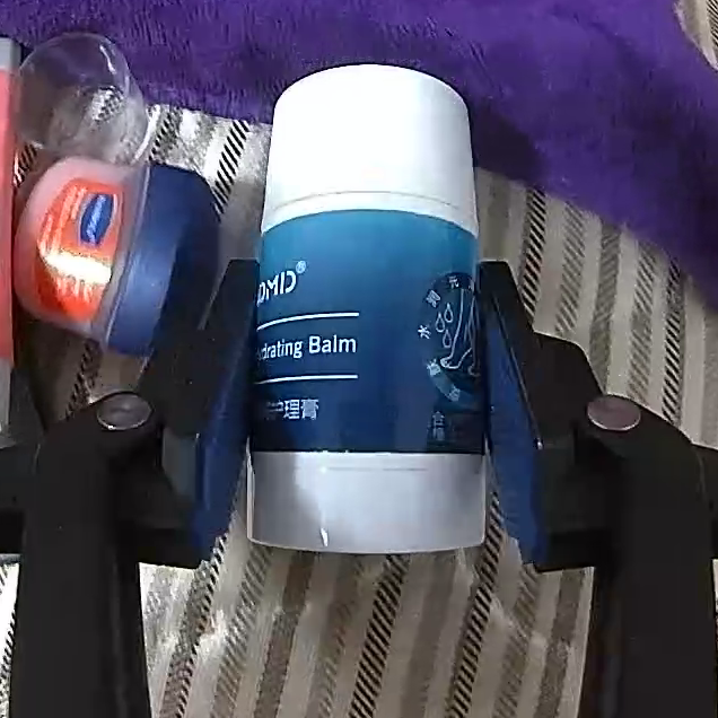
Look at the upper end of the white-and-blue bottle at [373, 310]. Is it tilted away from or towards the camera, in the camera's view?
away
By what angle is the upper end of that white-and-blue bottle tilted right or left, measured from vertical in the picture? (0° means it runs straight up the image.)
right by 2°
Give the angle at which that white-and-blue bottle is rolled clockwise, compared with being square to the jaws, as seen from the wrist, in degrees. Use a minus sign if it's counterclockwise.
3
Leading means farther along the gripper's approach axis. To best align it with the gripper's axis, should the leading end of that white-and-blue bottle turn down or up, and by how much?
turn it down by 46°
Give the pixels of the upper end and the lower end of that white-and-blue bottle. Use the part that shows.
[382, 65] and [363, 553]
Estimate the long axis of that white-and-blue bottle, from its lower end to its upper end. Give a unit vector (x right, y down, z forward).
(0.04, -0.99, 0.13)
